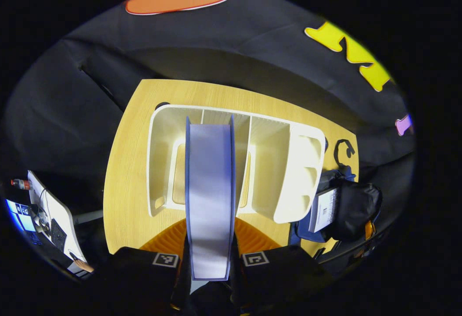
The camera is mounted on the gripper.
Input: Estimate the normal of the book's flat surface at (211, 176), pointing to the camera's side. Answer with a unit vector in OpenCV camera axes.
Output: (0.17, -0.10, -0.98)
